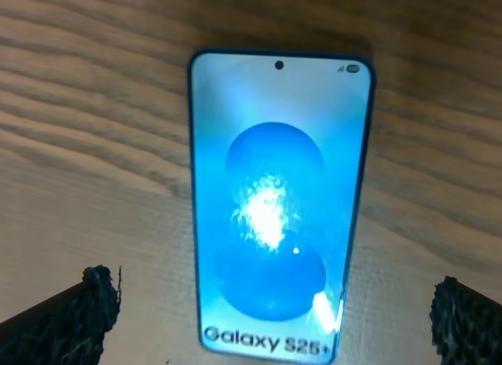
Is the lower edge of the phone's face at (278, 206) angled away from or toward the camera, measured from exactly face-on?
away
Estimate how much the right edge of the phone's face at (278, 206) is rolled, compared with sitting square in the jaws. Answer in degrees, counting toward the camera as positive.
6
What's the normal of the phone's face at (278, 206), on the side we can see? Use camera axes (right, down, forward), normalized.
[-0.17, 0.33, -0.93]
